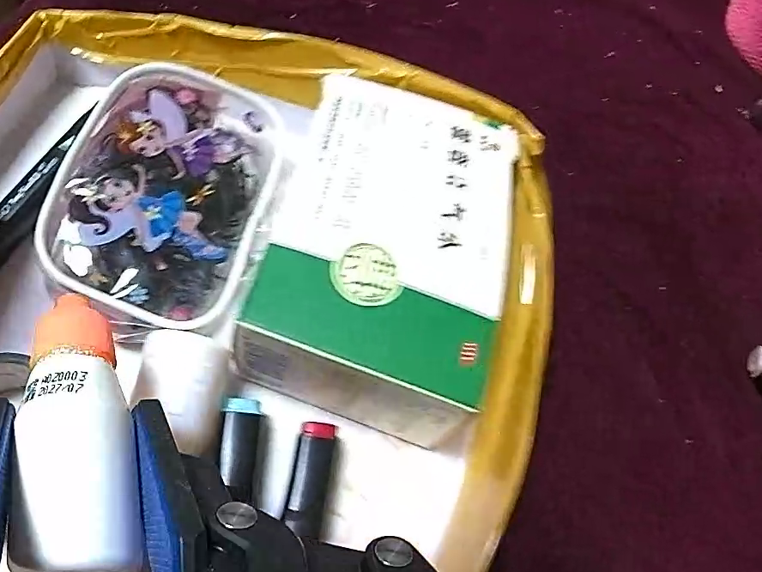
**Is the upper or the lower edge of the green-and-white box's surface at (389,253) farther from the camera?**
Upper.

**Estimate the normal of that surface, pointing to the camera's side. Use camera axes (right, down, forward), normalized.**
[0.20, -0.45, -0.87]

